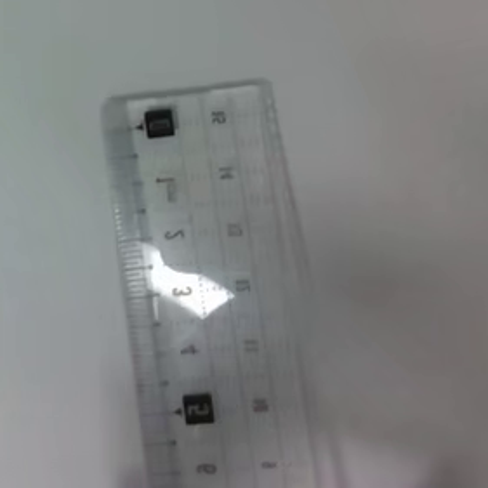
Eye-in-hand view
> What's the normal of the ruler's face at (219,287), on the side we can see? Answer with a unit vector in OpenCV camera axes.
(0.07, 0.15, -0.99)
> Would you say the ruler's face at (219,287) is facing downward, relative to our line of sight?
yes
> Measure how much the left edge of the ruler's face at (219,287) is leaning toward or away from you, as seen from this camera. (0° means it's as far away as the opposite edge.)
3° toward me
